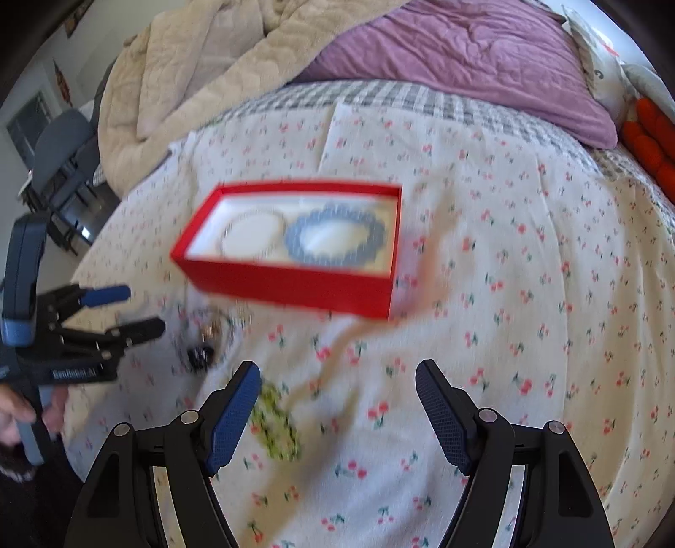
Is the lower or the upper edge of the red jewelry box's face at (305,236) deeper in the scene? upper
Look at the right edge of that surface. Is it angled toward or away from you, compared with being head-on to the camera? toward
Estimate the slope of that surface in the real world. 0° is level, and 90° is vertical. 3°
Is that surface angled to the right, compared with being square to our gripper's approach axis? nope
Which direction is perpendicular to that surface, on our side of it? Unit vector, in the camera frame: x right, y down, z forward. (-0.17, -0.53, -0.83)
